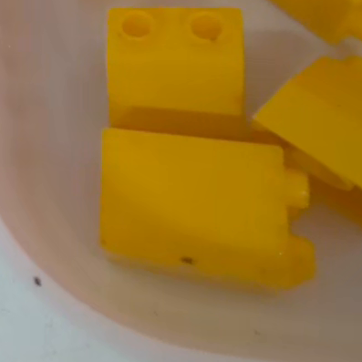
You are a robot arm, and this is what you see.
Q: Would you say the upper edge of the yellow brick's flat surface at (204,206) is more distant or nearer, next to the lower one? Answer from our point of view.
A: More distant
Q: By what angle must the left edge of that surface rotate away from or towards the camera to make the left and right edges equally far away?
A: Turn it away from the camera by 4 degrees
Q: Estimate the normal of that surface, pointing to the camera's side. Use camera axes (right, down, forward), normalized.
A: (0.05, -0.17, -0.98)
